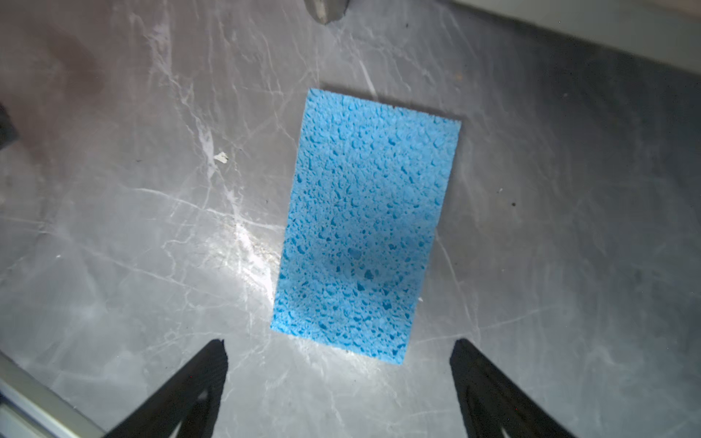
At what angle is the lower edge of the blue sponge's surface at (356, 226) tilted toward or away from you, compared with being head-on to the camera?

10° away

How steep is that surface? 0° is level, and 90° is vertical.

1°

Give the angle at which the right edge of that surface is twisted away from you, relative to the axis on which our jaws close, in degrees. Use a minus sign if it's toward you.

-5

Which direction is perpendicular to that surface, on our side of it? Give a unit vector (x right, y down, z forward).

[-0.04, 0.14, -0.99]

